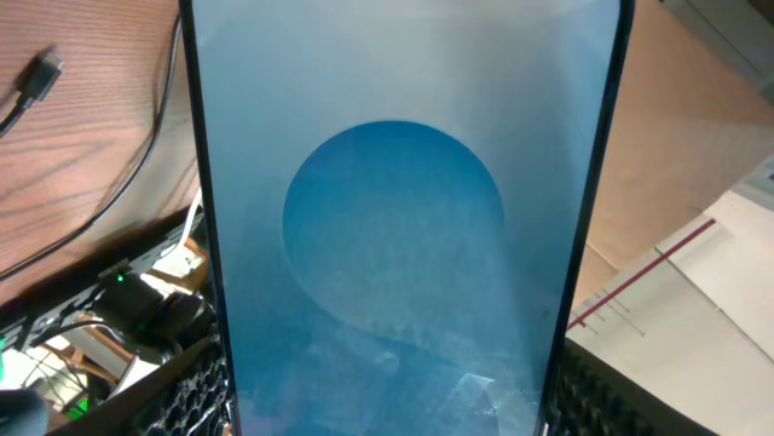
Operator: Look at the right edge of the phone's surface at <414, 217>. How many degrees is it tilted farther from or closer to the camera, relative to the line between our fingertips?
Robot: 1 degree closer
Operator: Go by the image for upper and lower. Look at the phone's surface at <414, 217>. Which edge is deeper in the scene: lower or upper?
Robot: lower
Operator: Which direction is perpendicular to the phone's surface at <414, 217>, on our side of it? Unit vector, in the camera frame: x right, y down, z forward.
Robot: [-0.03, 0.33, -0.94]
